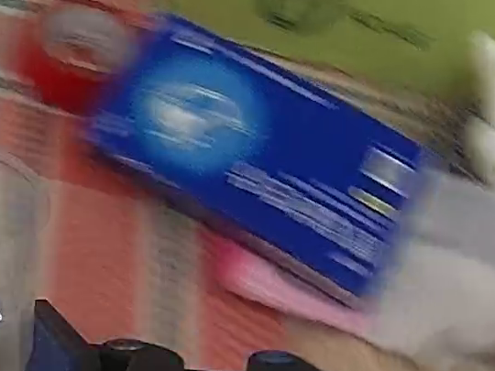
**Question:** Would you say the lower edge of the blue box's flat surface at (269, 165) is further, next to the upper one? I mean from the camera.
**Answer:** no

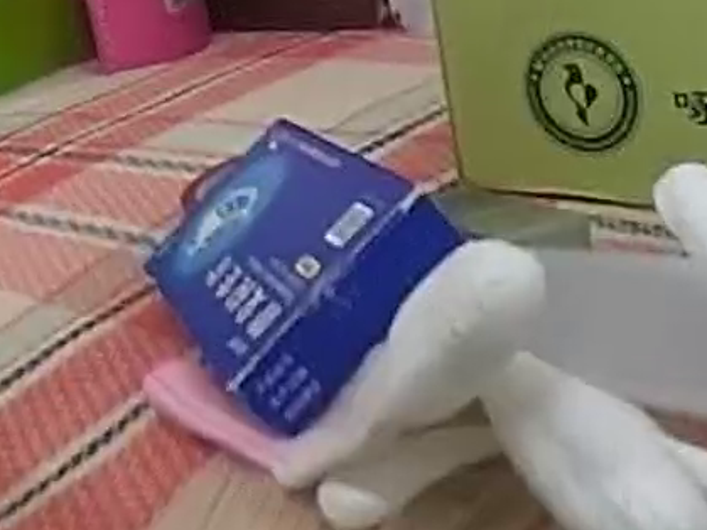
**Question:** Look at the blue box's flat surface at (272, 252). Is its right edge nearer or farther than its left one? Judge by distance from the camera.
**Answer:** nearer

